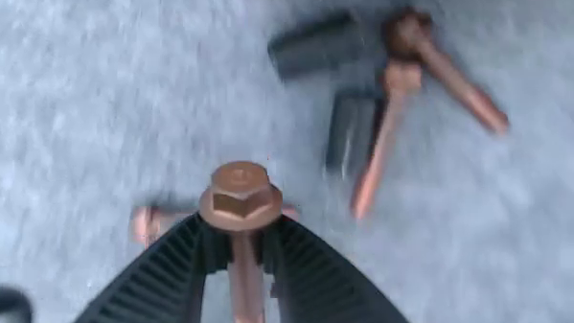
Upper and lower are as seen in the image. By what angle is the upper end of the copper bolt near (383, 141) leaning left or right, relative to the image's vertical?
Right by 18°
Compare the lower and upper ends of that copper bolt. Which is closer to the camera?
The upper end
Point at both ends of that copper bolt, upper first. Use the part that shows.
(409, 62) and (357, 218)
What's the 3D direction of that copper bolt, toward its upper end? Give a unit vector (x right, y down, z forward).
x=0.20, y=-0.88, z=-0.44
